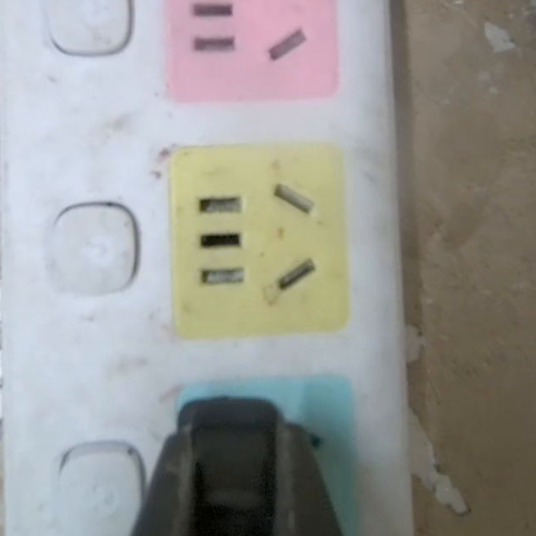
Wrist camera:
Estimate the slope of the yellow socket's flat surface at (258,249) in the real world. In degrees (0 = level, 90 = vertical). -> 2°
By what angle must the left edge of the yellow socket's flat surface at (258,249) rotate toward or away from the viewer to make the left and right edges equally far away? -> Turn it away from the viewer by 8°
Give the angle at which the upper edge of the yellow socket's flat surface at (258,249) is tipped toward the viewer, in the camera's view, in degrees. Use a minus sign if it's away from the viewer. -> 5
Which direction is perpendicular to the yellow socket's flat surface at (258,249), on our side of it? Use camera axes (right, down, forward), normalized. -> x=0.15, y=0.12, z=-0.98
